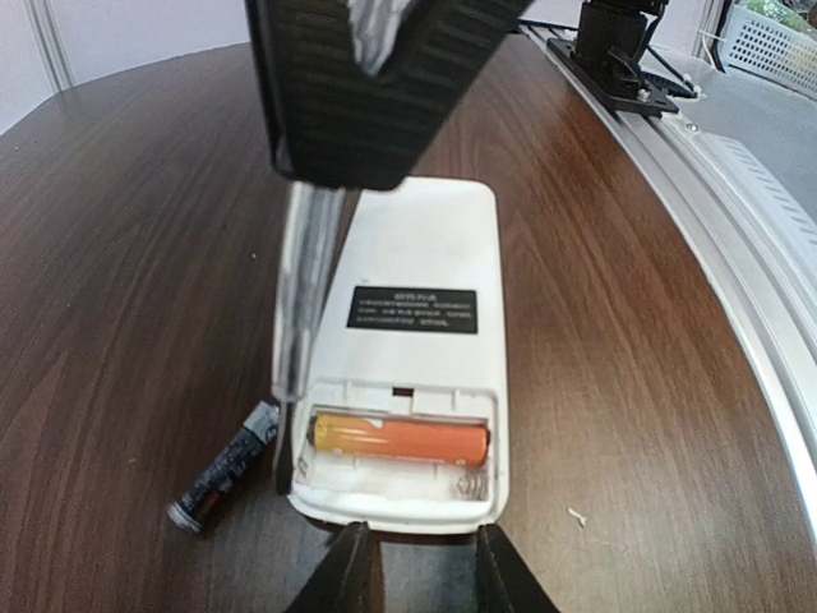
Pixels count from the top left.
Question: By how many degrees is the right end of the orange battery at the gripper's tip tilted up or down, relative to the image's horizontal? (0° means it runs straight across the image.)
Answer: Down by 6 degrees.

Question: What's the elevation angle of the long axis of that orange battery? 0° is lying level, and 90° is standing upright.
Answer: 1 degree.

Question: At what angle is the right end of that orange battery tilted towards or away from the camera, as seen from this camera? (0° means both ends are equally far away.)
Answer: Towards the camera by 4 degrees.

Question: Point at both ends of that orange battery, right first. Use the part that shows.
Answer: (487, 448) and (311, 429)

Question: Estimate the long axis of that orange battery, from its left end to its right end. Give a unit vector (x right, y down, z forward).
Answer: [0.99, 0.08, -0.08]

